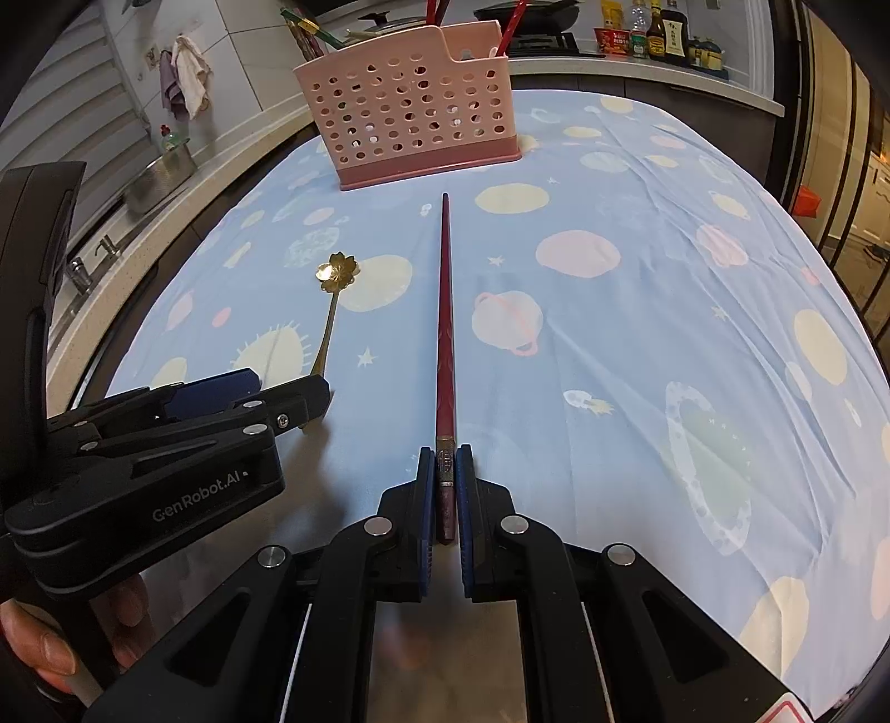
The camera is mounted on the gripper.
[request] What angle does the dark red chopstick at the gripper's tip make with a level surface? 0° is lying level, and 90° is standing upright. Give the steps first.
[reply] Ends: lower 445,544; upper 445,193
Axis, upper to lower (right, down, forward): (0.00, 0.78, -0.63)
Up: (-0.21, -0.58, -0.79)
Result: 2°.
